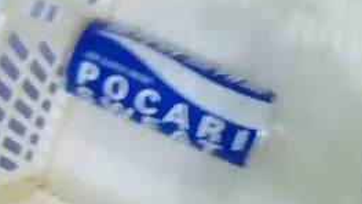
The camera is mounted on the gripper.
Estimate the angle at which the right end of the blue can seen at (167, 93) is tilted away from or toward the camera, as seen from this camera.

Toward by 7°.

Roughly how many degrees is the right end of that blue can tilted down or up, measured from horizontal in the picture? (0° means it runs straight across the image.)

Down by 25°.

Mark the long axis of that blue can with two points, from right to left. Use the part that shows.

(261, 136) and (72, 49)

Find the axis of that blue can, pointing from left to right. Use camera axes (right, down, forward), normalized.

(0.91, 0.41, -0.09)

